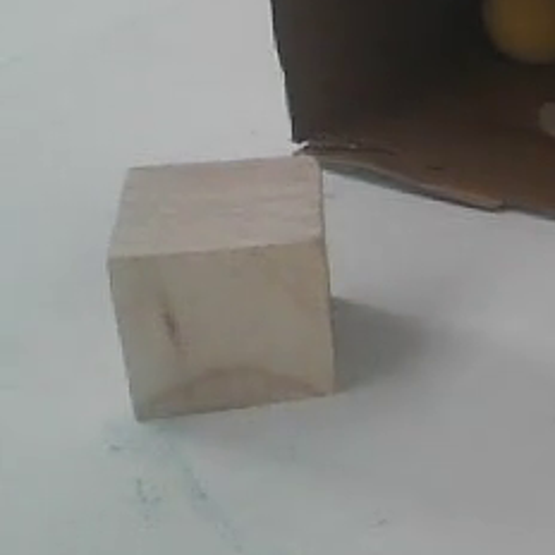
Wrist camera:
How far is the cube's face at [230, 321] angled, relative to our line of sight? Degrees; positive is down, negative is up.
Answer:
34
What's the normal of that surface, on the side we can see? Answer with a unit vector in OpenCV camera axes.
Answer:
[0.00, 0.54, -0.84]
